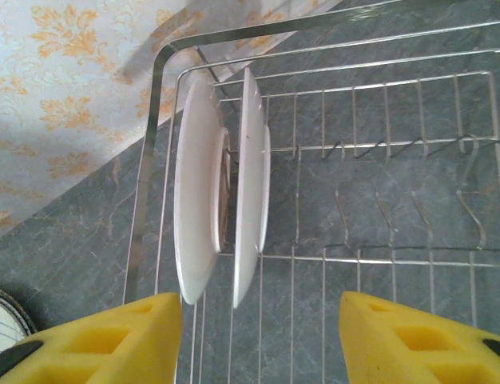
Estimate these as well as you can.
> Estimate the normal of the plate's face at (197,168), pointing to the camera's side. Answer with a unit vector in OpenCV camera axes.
x=0.94, y=0.04, z=-0.33
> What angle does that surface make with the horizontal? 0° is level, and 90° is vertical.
90 degrees
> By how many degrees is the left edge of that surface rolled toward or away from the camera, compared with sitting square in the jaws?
toward the camera by 72 degrees
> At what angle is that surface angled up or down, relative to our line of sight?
down by 2 degrees
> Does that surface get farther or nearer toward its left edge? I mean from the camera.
nearer
